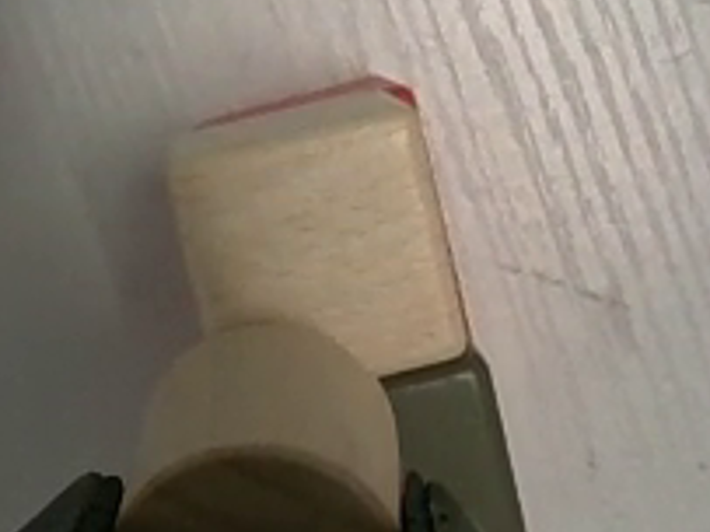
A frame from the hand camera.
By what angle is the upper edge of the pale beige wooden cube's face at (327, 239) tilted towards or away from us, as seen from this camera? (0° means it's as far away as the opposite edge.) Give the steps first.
Normal (right, down, forward): [0.12, 0.18, -0.98]
Result: 9° towards us
